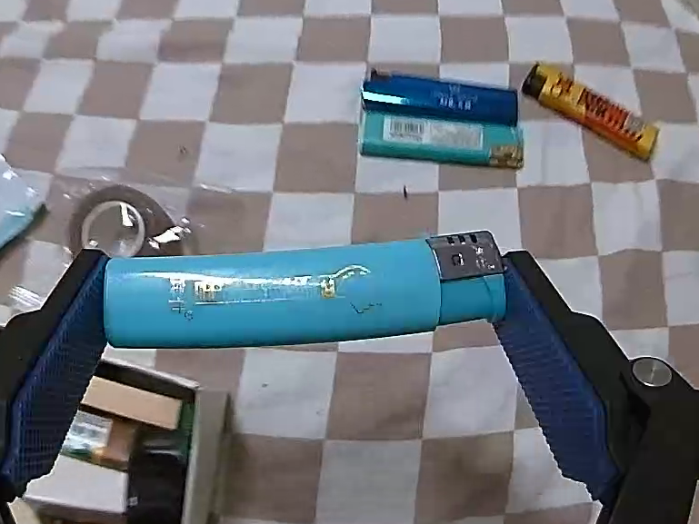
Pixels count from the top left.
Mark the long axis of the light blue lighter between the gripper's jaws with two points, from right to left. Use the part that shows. (x=507, y=273) and (x=102, y=308)
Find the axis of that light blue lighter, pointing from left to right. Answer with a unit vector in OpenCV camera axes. x=0.99, y=-0.10, z=0.08
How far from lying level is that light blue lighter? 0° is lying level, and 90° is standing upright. 3°.
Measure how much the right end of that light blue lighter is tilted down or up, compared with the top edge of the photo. Up by 5°.
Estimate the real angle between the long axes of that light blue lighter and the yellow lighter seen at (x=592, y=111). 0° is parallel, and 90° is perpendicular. 45°.
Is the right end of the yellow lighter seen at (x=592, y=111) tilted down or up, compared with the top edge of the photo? Down.
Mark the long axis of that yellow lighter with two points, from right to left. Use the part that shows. (x=655, y=151) and (x=527, y=72)
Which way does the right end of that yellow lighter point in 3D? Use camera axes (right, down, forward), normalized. x=0.79, y=0.58, z=-0.20
